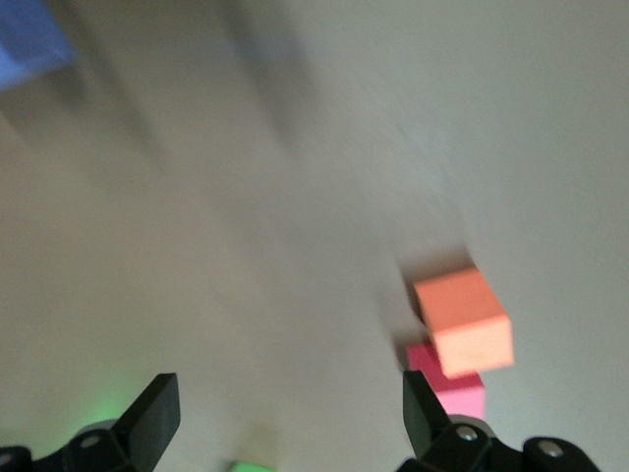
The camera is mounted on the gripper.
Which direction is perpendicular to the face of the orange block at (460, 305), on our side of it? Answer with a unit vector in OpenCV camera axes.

(-0.32, -0.78, -0.54)

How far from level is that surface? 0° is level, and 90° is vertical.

89 deg.

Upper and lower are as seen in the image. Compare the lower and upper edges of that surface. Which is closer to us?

The lower edge.

